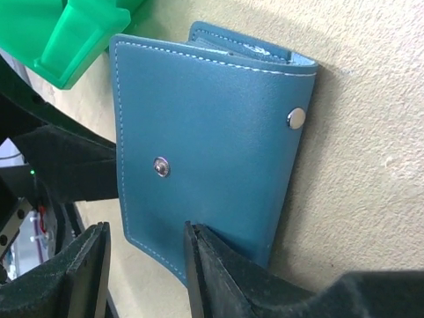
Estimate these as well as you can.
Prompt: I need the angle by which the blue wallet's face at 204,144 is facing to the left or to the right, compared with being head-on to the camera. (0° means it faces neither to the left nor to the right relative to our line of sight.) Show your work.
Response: Normal (right, down, forward): [-0.63, 0.34, -0.70]
Result: To the left by 43°.

